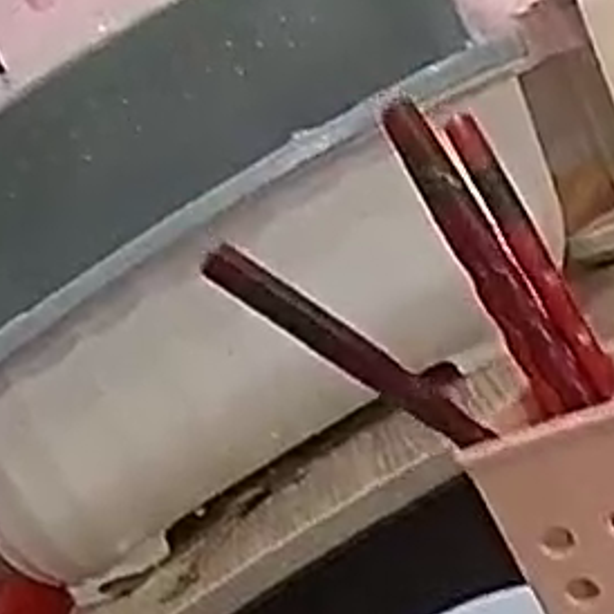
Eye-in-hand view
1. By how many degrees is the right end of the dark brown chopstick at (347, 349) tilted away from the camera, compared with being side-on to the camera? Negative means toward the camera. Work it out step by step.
Ends: right (489, 446); left (205, 255)
Axis, left to right (right, down, forward): x=0.82, y=0.57, z=0.08
Result: 7
